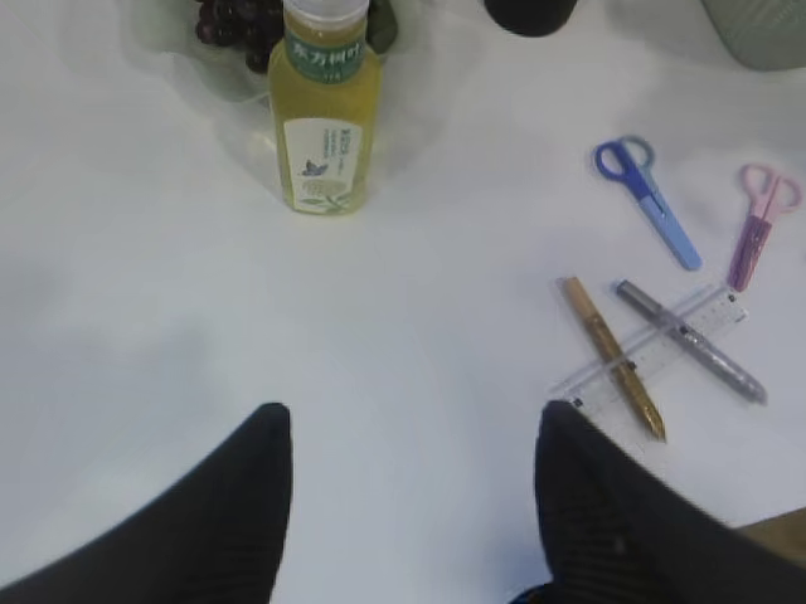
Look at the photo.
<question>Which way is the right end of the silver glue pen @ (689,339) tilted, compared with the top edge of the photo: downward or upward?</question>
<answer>Down</answer>
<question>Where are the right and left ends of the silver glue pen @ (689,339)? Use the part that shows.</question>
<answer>(766,401) and (620,283)</answer>
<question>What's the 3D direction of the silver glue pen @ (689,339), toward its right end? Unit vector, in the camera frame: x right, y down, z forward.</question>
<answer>(0.75, 0.65, -0.13)</answer>
